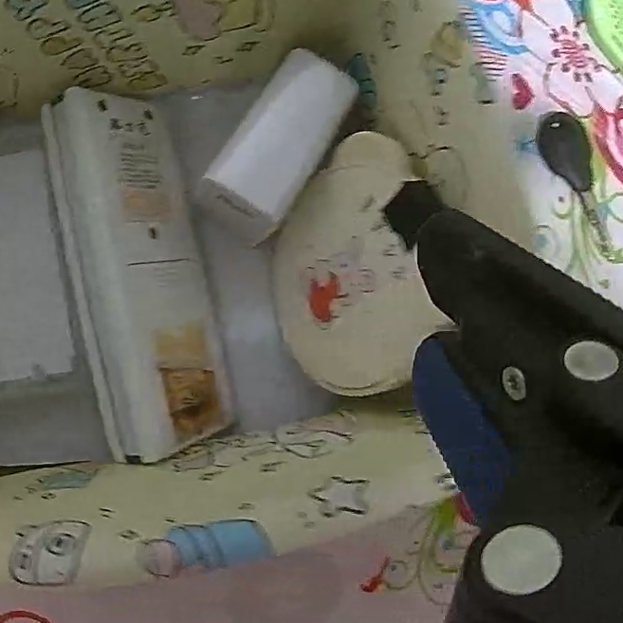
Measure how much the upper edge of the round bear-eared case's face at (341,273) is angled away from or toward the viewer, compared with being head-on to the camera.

3° toward

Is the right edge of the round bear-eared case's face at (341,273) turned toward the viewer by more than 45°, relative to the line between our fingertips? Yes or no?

yes

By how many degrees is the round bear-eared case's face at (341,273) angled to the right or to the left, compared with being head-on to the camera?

42° left

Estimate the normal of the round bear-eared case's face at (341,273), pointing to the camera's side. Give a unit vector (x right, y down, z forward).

[-0.71, 0.08, -0.70]

